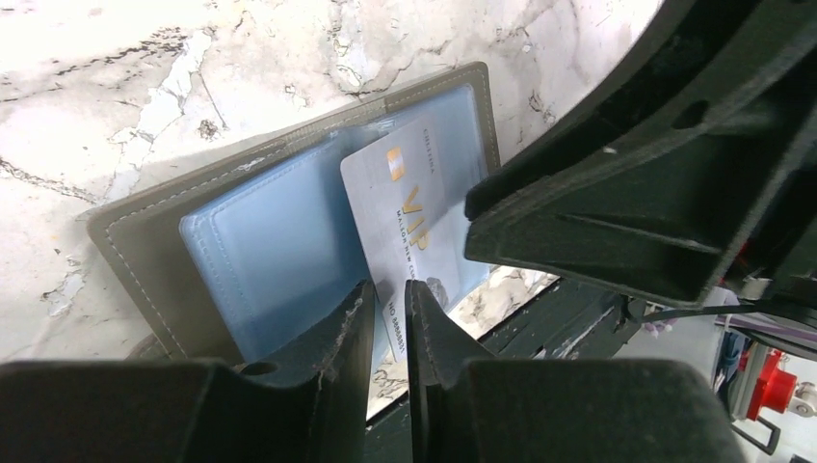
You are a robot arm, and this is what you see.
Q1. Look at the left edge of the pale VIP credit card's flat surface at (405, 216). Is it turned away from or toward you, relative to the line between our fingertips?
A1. Toward.

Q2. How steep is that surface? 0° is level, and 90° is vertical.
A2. 6 degrees.

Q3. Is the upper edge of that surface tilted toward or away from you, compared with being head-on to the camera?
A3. Toward.

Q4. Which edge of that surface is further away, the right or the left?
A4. Right.

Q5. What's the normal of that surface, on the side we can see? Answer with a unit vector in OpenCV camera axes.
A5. (0.71, 0.21, -0.68)

